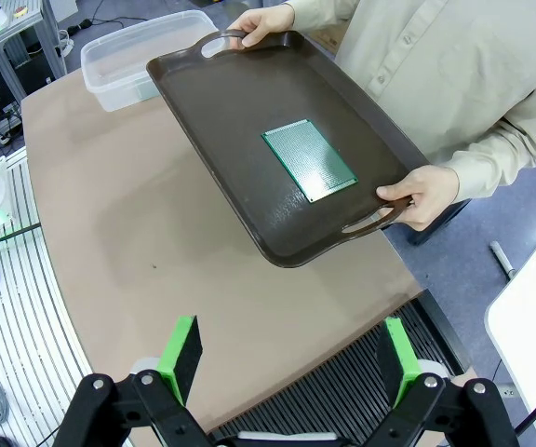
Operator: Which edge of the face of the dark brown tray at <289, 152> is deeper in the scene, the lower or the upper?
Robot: Upper.
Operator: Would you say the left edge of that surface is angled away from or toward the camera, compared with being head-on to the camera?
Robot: Toward.
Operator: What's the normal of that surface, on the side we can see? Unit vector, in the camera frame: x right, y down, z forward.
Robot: x=0.13, y=-0.45, z=-0.89
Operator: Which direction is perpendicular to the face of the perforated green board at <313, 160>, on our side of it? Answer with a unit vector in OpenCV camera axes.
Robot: x=0.12, y=-0.45, z=-0.89
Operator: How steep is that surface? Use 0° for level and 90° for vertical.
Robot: 4°.
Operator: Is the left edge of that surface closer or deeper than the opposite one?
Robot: Closer.
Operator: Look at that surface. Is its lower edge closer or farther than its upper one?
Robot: Closer.
